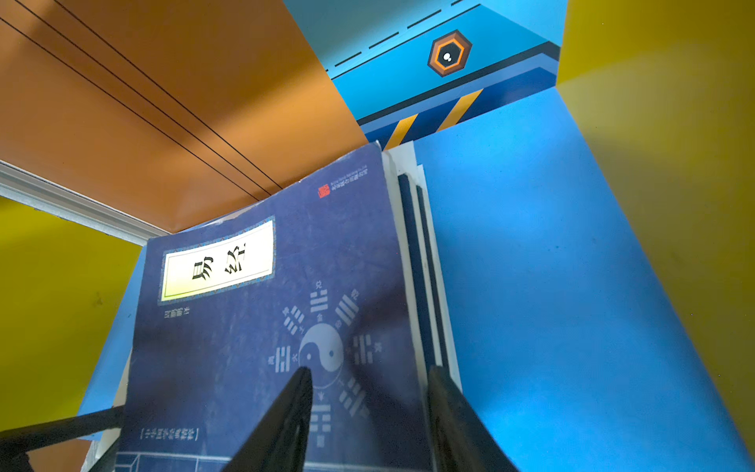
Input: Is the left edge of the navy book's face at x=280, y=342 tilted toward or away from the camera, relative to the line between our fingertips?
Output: Away from the camera.
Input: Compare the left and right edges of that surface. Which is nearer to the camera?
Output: The right edge.
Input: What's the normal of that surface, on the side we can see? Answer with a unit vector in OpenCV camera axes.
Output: (-0.43, -0.29, -0.85)
